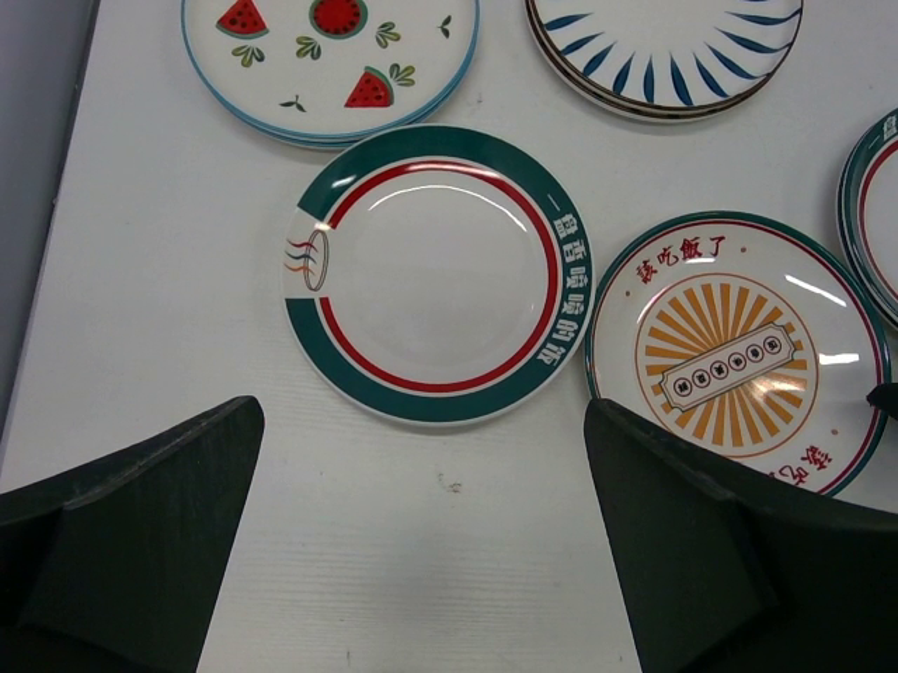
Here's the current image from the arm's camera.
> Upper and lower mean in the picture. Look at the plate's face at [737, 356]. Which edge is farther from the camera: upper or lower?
the upper edge
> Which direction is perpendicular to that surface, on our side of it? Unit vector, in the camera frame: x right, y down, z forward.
x=0.03, y=-0.20, z=-0.98
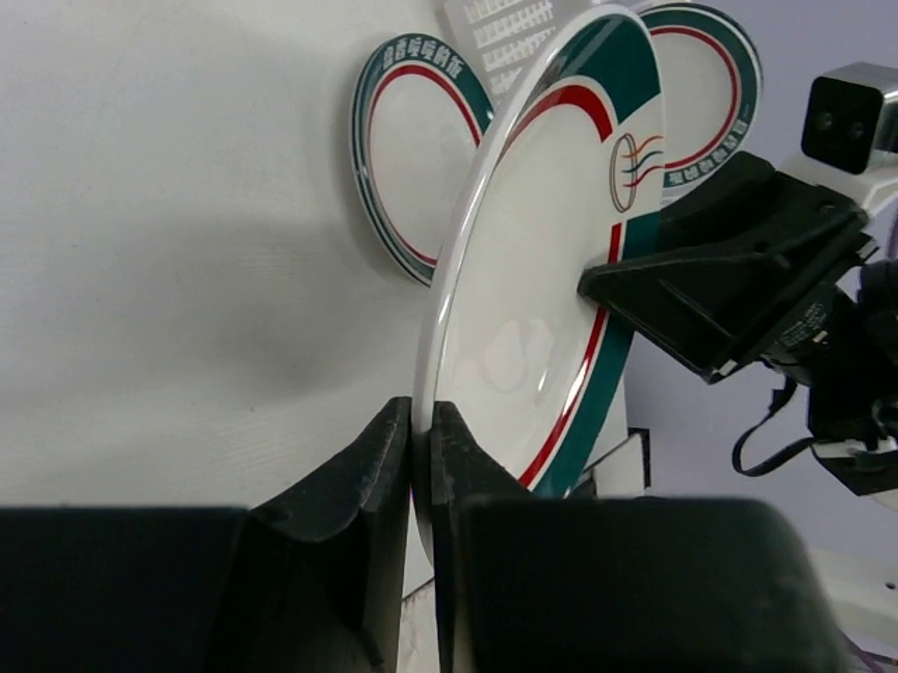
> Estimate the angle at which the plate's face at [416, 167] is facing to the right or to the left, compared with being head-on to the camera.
to the right by 53°
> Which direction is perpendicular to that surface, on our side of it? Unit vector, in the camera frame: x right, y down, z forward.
x=0.81, y=-0.01, z=-0.58
